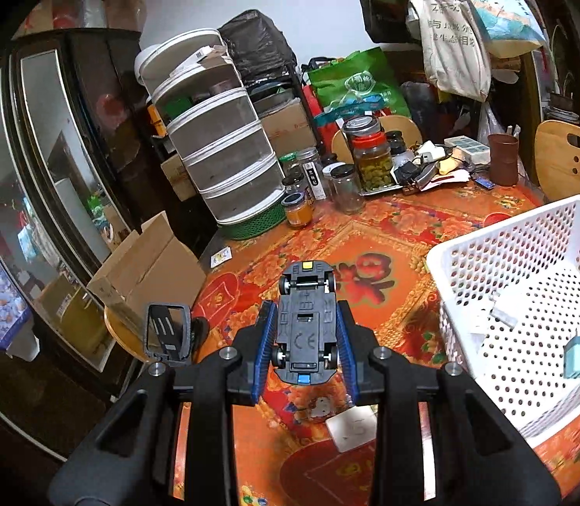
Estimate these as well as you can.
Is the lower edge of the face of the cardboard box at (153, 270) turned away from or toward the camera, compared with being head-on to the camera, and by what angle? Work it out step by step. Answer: Normal (right, down, forward): (0.92, -0.21, -0.33)
Result: 12° toward the camera.
